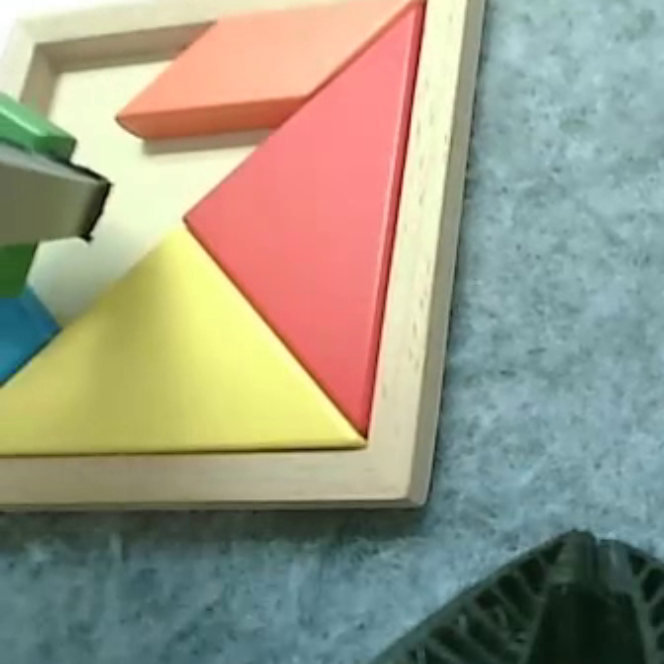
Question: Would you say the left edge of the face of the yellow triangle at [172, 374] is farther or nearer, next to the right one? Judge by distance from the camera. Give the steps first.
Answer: Normal (right, down, forward): x=-0.50, y=-0.35, z=-0.79
Result: Farther.

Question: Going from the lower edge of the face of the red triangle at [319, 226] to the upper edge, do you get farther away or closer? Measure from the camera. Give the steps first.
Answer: Normal (right, down, forward): x=-0.50, y=-0.35, z=-0.79
Result: Farther away.

